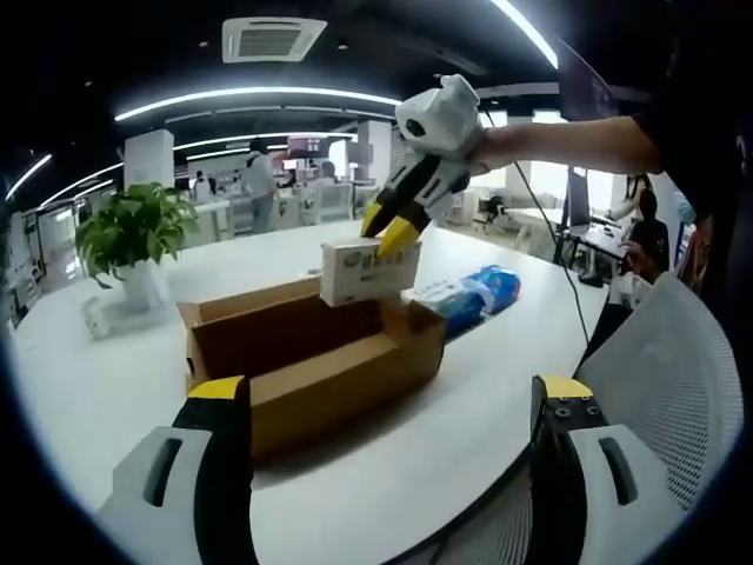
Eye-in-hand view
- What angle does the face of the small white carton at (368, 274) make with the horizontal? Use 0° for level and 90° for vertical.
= 88°.
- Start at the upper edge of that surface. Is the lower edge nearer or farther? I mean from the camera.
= Farther.
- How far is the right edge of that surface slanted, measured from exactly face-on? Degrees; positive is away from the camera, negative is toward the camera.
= 38
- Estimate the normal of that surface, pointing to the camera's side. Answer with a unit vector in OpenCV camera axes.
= (0.60, 0.37, -0.71)
